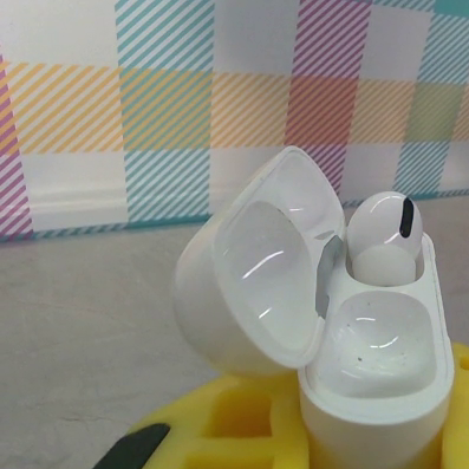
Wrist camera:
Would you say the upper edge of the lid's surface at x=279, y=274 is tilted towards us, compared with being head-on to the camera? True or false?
False.
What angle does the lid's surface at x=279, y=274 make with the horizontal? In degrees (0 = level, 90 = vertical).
44°.
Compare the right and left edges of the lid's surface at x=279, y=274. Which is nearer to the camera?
The left edge.
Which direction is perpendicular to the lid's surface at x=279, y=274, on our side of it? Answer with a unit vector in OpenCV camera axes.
x=0.71, y=-0.50, z=-0.50
